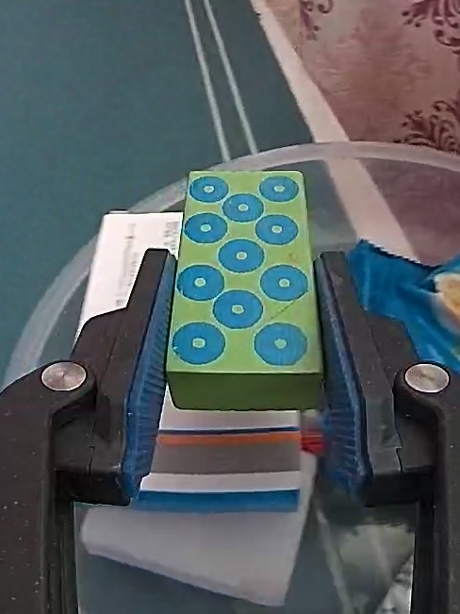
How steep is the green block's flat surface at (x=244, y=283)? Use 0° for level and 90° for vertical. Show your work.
Normal (right, down, forward): x=-0.04, y=-0.46, z=-0.89
Up: x=-0.09, y=-0.55, z=-0.83
Result: 7°
